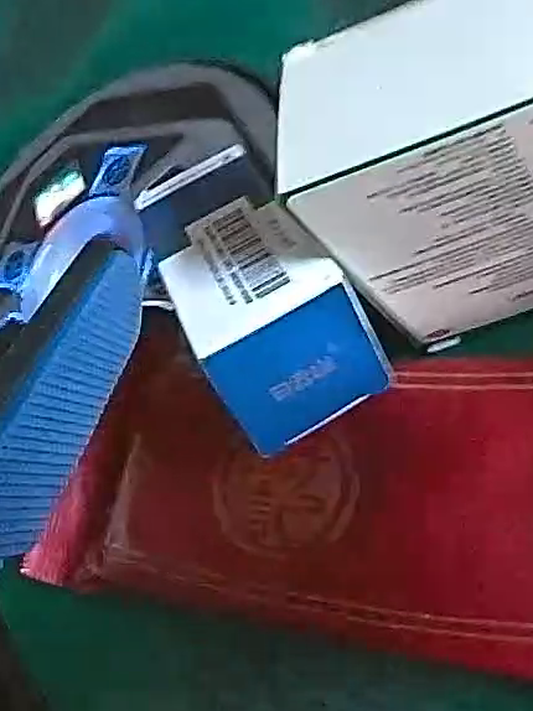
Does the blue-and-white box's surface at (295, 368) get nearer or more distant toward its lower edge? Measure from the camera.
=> more distant
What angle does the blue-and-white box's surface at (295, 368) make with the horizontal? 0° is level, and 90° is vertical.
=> 76 deg
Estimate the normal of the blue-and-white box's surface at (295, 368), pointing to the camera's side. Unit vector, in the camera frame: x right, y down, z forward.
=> (0.27, 0.61, -0.74)
